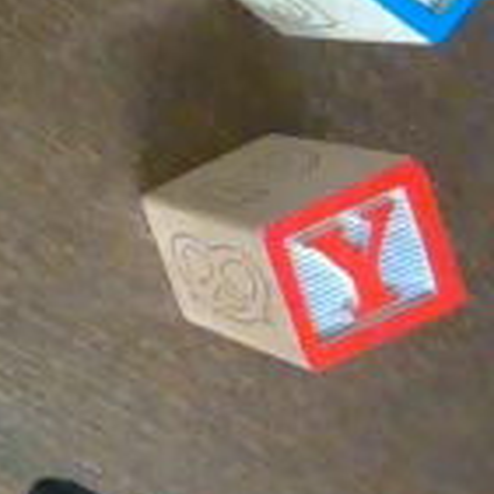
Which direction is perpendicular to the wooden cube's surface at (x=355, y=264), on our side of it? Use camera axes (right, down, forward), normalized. (0.60, 0.22, -0.77)
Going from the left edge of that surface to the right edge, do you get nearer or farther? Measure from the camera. Farther
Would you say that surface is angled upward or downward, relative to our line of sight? Down
